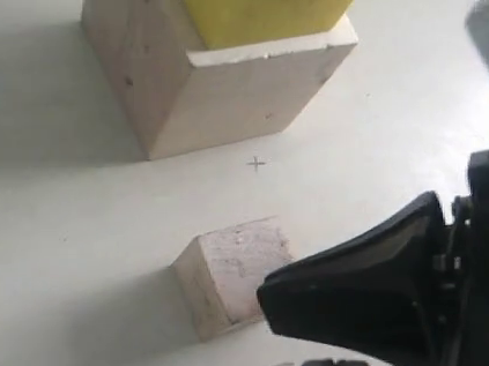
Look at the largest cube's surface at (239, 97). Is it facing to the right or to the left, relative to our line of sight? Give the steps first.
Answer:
Normal (right, down, forward): (0.40, 0.88, -0.26)
Result: Right.
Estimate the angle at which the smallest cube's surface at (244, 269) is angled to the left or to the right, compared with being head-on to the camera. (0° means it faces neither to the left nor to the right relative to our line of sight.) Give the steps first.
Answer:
Normal (right, down, forward): (0.36, -0.41, -0.84)
Result: Right by 22 degrees.
